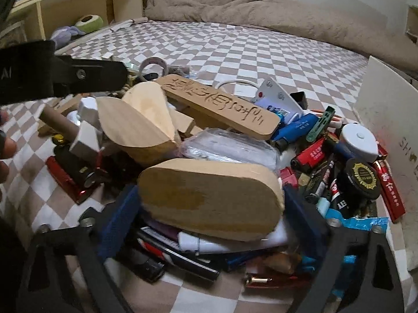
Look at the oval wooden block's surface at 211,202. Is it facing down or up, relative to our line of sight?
Down.
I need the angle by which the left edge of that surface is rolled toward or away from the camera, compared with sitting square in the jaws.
17° away from the camera.
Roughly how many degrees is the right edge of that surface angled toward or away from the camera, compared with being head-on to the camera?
20° toward the camera.
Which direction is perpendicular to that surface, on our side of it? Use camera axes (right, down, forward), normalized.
[-0.30, 0.30, -0.91]
